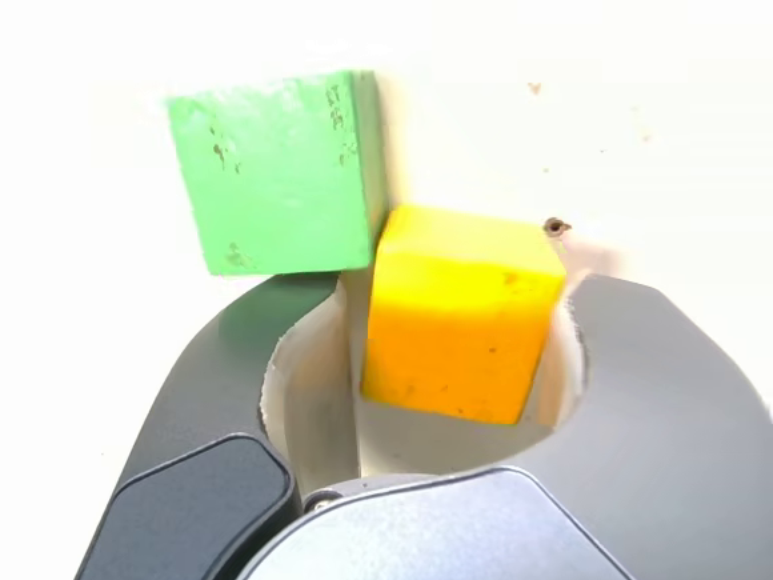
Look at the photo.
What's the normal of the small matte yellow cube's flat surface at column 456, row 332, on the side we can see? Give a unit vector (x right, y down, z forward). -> (-0.14, 0.33, -0.93)
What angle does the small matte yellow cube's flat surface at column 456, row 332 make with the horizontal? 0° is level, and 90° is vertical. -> 3 degrees
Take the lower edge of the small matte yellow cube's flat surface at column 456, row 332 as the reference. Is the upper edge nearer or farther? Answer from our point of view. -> nearer
